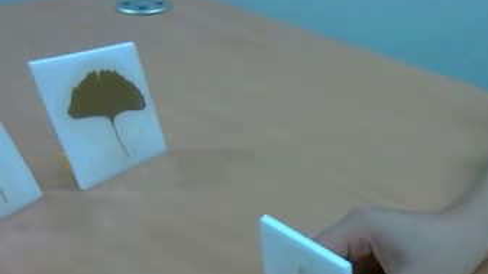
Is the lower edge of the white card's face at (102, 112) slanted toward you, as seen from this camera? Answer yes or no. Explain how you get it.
Normal (right, down, forward): x=0.68, y=0.29, z=-0.67
Result: No.

